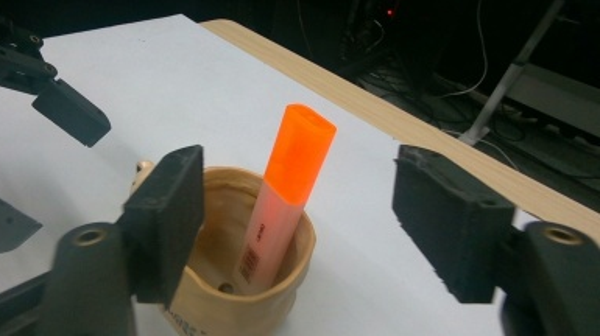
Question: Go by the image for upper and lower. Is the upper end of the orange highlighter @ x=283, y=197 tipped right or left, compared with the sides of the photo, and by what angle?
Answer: right by 19°

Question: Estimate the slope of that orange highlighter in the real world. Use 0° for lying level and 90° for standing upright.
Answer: 78°

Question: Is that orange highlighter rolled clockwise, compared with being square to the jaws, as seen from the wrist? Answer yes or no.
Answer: yes

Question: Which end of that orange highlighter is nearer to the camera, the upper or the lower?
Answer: upper

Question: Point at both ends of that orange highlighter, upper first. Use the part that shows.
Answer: x=314, y=108 and x=250, y=291

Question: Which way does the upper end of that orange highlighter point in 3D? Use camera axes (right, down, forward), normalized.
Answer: (0.29, -0.81, -0.51)

